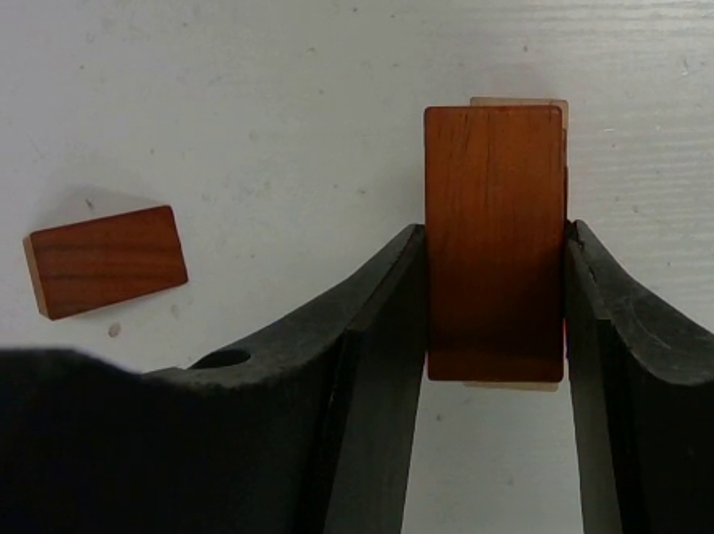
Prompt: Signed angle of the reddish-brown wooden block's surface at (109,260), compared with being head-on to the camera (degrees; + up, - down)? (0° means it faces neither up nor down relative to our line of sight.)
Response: 1

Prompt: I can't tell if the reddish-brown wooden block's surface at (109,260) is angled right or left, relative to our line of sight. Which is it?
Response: Right.

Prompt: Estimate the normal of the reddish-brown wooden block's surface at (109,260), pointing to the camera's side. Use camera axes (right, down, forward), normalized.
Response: x=0.46, y=-0.01, z=-0.89

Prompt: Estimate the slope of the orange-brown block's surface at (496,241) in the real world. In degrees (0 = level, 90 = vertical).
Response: 3°.

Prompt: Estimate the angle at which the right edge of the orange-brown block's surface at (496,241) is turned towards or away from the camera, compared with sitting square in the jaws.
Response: 2° towards the camera.

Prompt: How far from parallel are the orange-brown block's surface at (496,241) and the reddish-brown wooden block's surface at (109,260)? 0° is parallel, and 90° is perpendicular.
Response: 46°.

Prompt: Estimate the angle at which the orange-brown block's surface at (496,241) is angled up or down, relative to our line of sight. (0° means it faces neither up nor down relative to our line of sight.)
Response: 12° down.

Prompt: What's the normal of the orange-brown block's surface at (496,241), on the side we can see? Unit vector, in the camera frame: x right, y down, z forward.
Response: x=-0.29, y=0.24, z=-0.93

